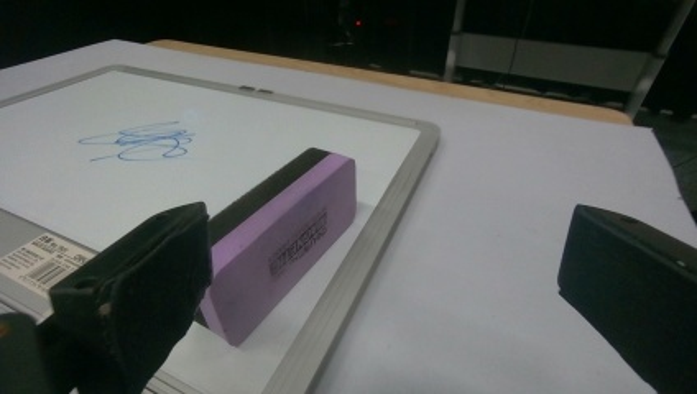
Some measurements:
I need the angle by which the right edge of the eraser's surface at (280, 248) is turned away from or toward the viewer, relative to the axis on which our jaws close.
58° away
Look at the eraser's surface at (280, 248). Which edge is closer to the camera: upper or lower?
upper
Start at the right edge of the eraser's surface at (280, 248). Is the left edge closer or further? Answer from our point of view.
closer
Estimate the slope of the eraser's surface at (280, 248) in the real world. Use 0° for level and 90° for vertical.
87°
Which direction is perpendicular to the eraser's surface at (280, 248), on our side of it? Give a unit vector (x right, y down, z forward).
[0.85, 0.31, -0.43]
